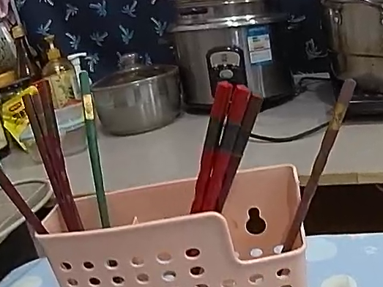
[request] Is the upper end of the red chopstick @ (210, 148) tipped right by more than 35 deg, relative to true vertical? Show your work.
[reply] Ends: upper (225, 82); lower (195, 214)
Axis, lower to upper (right, down, forward): (0.18, -0.91, -0.38)
Up: (-0.20, -0.94, -0.29)
Result: no
